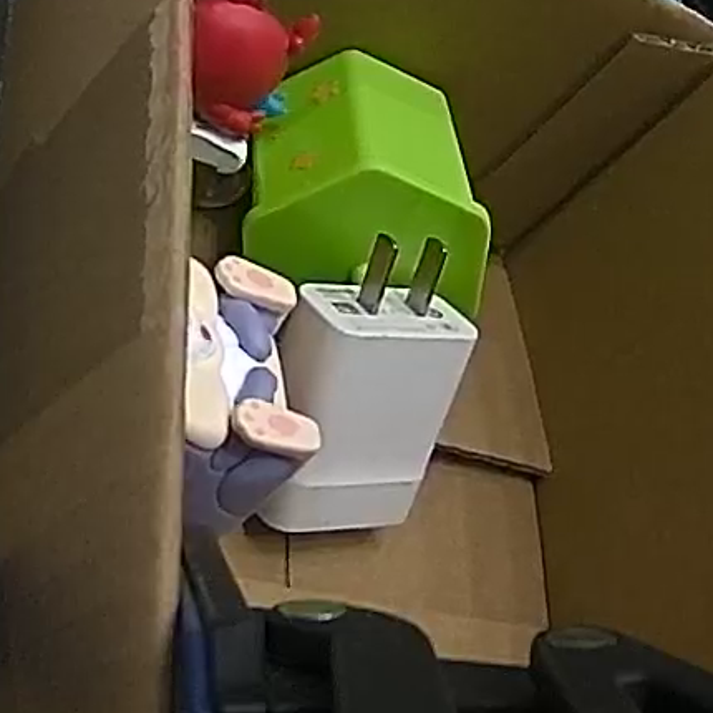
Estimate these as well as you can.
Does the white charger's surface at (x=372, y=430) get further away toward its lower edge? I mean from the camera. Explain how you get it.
Normal (right, down, forward): x=0.53, y=0.43, z=-0.73
Result: yes

